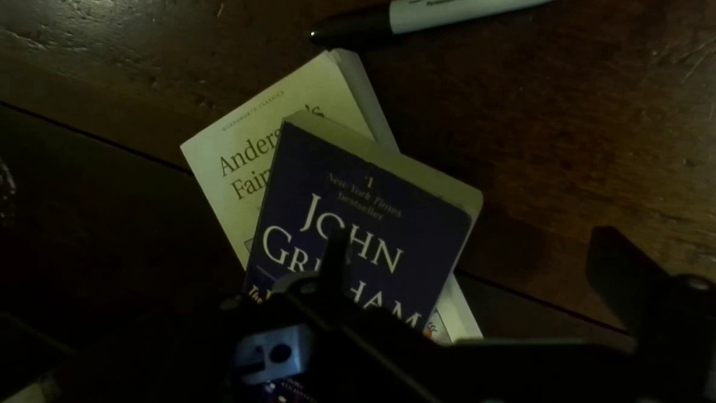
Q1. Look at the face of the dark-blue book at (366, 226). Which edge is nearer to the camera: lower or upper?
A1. The upper edge.

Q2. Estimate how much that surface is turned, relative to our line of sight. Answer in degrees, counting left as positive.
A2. 25

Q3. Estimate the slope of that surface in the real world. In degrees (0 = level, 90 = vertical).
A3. 1°.

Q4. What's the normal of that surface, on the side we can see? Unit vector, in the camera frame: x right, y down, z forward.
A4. [-0.42, 0.25, -0.87]

